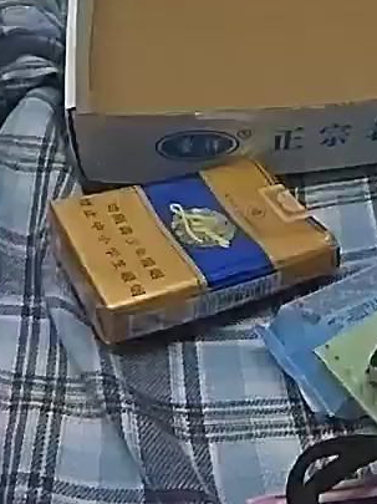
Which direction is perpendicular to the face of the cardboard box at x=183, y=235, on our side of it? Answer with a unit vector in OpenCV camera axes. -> x=0.12, y=-0.69, z=-0.72
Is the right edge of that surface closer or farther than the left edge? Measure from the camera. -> farther
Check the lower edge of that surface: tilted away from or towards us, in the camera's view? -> towards
